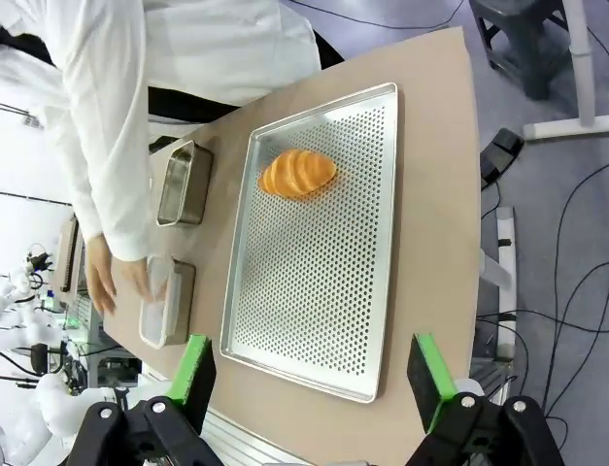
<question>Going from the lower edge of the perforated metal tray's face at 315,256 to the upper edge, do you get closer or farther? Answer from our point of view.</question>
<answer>Farther.</answer>
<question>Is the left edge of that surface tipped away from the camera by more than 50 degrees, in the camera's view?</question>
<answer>Nope.</answer>
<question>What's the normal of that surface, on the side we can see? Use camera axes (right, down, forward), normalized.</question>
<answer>[-0.67, -0.21, -0.71]</answer>
